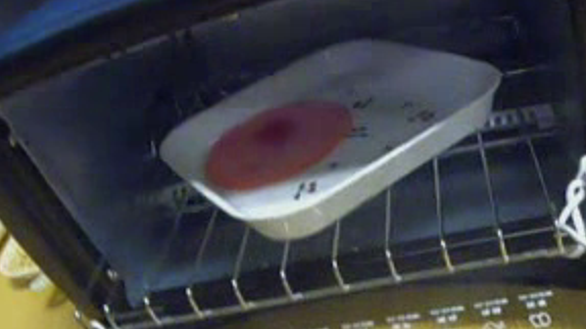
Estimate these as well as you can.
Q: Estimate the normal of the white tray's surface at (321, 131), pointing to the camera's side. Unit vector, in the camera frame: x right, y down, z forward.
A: [-0.34, -0.76, -0.55]
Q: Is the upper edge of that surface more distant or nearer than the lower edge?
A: More distant.
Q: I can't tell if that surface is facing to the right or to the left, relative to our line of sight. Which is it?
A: Left.
